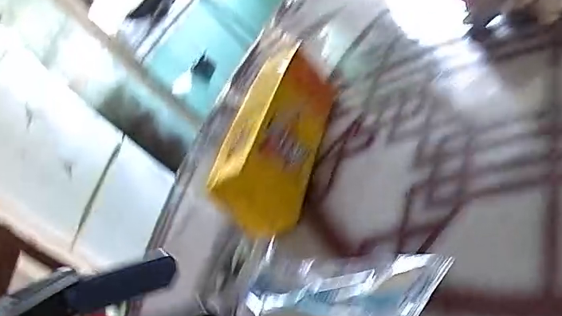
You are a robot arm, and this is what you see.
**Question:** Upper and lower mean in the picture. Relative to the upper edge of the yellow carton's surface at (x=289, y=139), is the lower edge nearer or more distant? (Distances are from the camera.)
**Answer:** nearer

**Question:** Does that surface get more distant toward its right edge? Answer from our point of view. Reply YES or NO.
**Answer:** YES

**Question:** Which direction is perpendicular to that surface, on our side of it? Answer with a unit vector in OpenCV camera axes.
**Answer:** [0.74, -0.33, -0.58]

